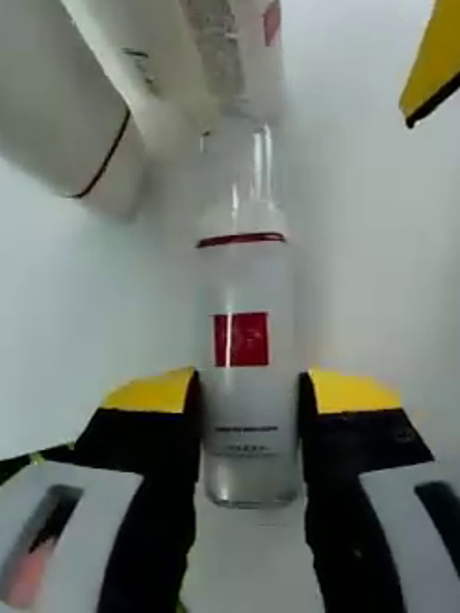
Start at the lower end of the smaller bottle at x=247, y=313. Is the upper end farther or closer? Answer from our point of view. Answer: farther
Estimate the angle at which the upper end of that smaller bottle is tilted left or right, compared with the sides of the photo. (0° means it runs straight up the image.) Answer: 2° left
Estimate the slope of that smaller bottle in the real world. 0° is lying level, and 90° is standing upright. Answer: 3°
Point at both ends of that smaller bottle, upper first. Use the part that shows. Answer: x=241, y=117 and x=253, y=507
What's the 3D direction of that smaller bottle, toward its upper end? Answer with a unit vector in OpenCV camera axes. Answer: (-0.02, -0.98, 0.19)
